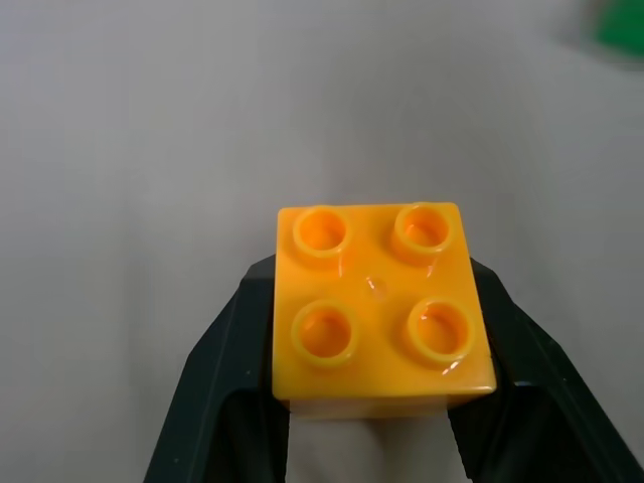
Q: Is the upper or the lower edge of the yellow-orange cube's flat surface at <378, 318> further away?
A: Upper
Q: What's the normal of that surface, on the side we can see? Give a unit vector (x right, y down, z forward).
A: [-0.03, -0.48, -0.87]
